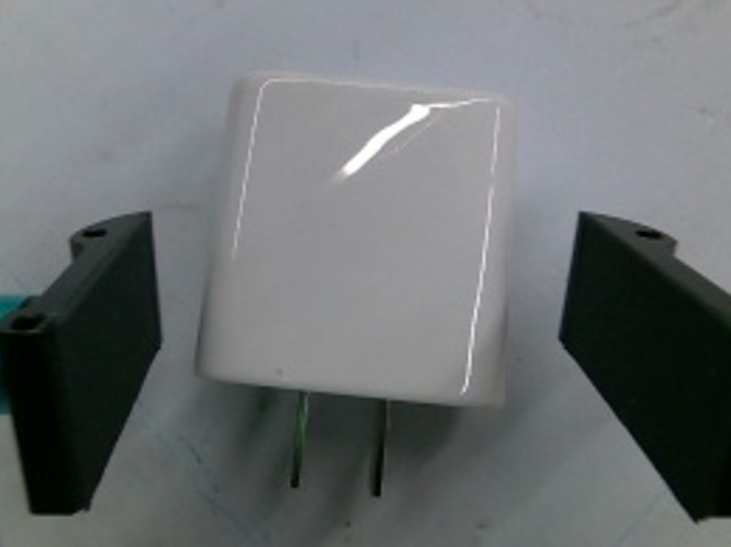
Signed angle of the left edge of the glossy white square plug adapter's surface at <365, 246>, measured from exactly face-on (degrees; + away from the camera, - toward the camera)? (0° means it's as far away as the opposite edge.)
-4
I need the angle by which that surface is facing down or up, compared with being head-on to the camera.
9 degrees up.
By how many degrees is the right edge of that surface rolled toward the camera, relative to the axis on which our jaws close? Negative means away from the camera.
1
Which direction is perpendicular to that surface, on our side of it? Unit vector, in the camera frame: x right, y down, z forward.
[0.08, -0.11, -0.99]
